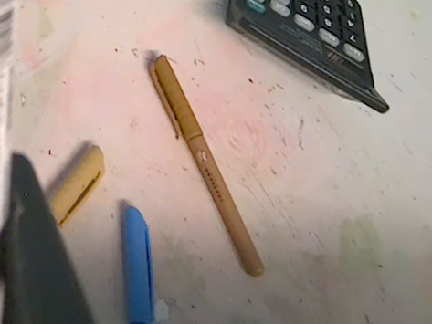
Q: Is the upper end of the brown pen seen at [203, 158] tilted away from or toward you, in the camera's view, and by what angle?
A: Away from me by 7°.
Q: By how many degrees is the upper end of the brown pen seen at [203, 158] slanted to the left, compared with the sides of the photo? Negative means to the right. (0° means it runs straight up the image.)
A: 26
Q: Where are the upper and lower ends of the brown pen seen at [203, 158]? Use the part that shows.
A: [154, 58] and [260, 275]
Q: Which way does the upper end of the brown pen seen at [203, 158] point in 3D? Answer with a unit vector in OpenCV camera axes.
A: x=-0.44, y=-0.89, z=0.11
